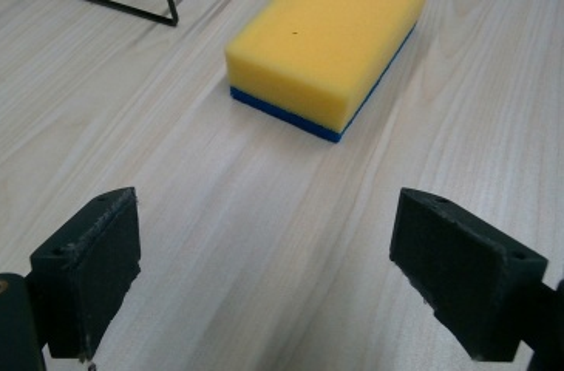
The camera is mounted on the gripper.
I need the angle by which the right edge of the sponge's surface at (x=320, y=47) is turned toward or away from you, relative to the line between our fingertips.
Toward me by 5°
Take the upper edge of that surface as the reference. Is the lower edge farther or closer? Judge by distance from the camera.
Closer
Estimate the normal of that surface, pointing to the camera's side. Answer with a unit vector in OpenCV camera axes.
x=0.04, y=-0.47, z=-0.88
